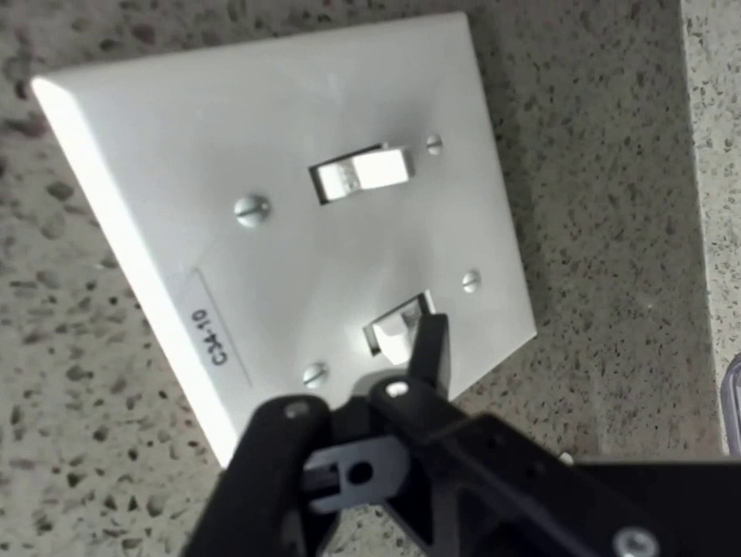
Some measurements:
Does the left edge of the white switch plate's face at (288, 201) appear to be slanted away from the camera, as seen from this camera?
nope
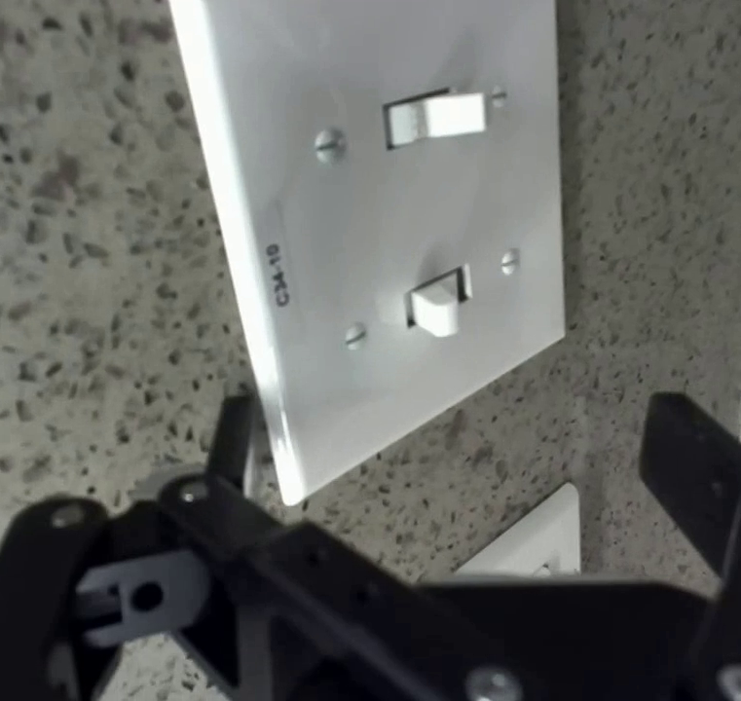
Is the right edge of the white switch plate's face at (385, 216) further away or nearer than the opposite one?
further away
